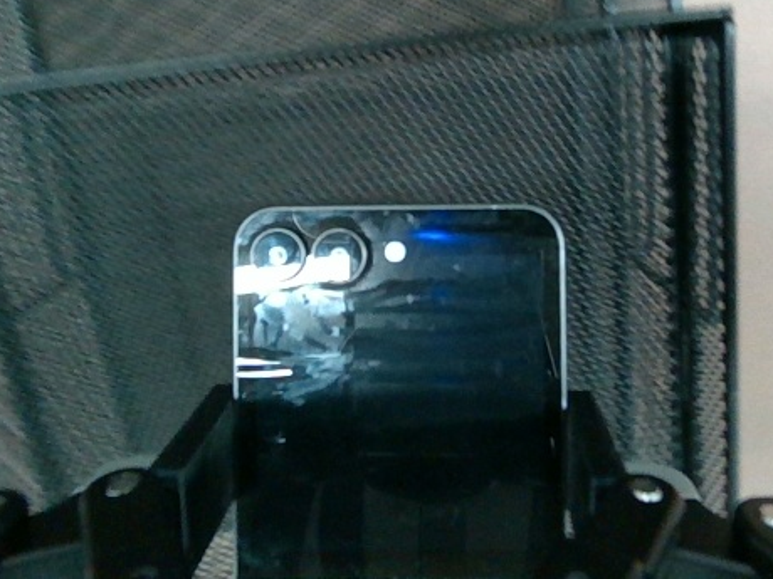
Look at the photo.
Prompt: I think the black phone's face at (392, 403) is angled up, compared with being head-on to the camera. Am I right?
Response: no

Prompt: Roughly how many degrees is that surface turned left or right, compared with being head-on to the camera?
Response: 6° left

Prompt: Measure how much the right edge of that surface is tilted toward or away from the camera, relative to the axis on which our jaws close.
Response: 1° toward the camera

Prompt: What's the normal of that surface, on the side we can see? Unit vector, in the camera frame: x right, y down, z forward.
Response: x=-0.11, y=0.12, z=-0.99

